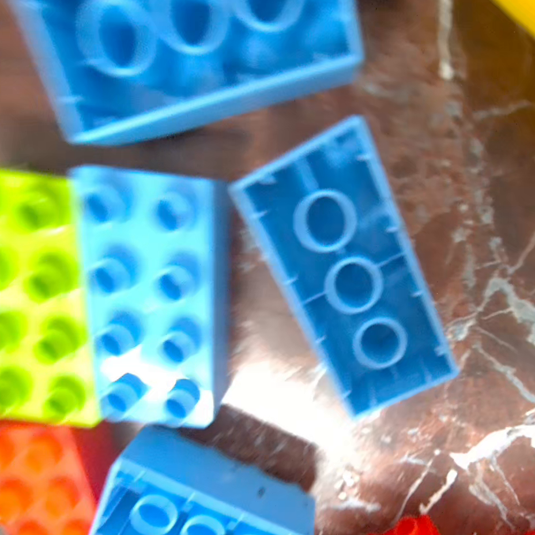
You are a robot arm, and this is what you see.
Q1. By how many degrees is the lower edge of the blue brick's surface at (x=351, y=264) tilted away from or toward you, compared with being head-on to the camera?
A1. 12 deg away

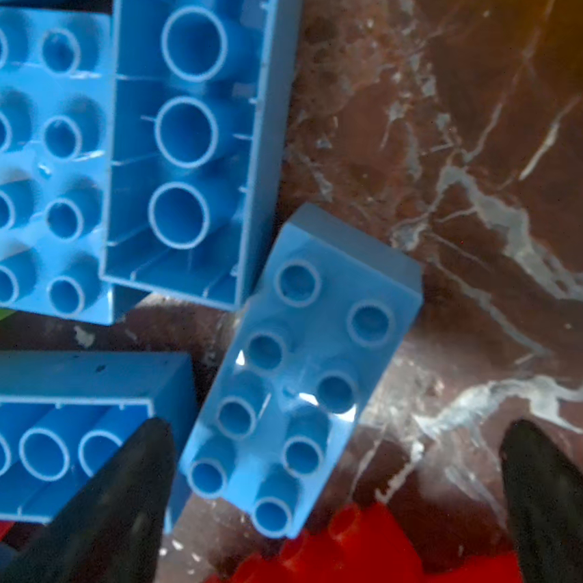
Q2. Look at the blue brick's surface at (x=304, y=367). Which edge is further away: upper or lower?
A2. Lower

